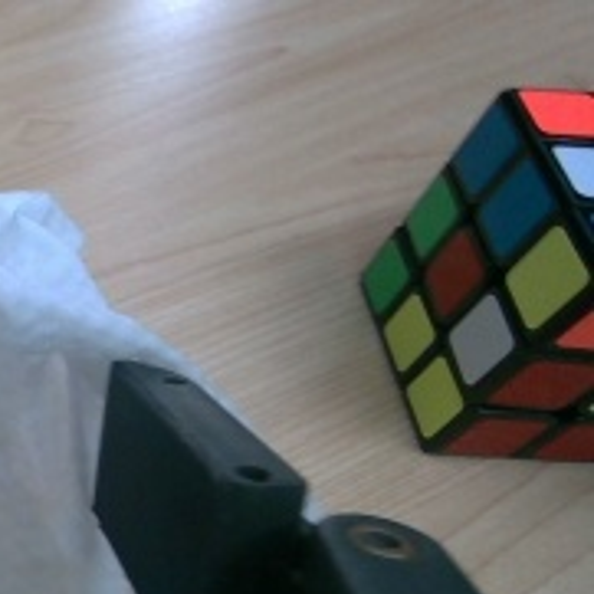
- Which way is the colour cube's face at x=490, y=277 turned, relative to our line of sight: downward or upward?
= up
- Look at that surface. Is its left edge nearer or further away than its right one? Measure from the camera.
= further away
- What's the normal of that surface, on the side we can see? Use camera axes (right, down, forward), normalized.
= x=-0.89, y=-0.09, z=-0.44
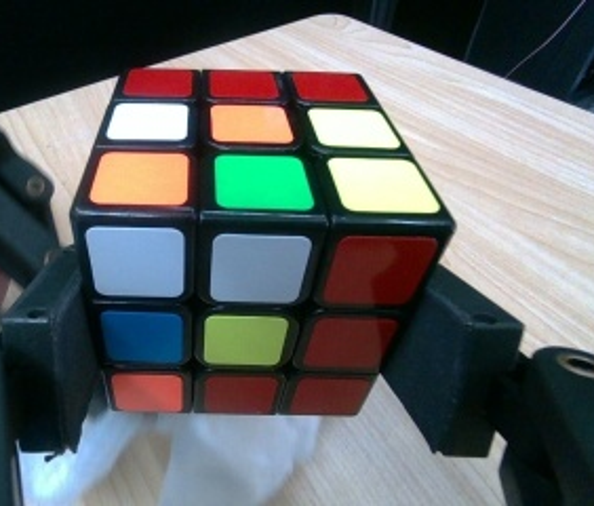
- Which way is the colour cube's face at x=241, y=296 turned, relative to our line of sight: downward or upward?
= down
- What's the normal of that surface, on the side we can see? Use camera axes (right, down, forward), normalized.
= x=0.17, y=0.66, z=-0.73
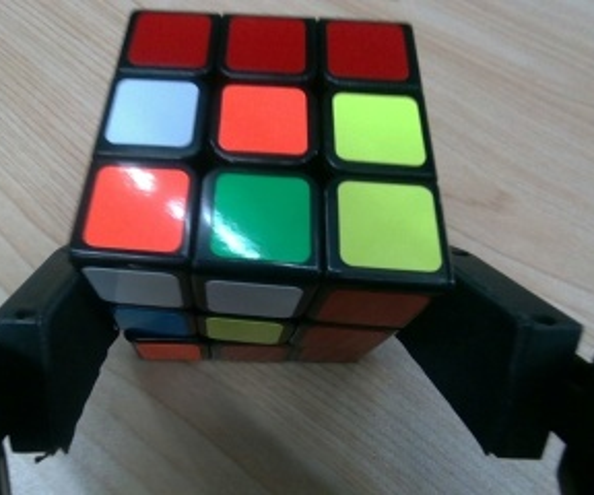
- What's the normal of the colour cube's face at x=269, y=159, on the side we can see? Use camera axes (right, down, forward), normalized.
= x=0.15, y=-0.39, z=-0.91
